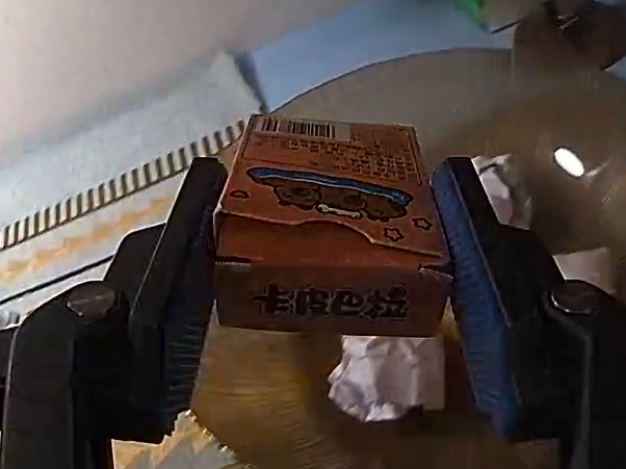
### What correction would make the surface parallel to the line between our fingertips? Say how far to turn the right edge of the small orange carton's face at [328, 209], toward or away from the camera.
Turn it toward the camera by 4 degrees.

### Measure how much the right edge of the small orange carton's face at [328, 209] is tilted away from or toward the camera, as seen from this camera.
Away from the camera by 7 degrees.

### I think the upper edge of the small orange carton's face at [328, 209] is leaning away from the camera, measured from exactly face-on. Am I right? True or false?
True.

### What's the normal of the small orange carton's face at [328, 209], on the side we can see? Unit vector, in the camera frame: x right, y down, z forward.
[0.06, -0.75, -0.66]

